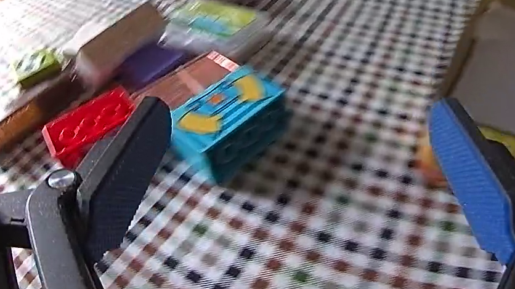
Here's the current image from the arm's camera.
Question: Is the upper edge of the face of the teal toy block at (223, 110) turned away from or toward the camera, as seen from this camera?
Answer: Away

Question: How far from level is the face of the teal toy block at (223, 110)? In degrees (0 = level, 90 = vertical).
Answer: 3°

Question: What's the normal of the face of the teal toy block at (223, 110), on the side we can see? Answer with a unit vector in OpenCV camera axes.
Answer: [-0.11, -0.61, -0.78]

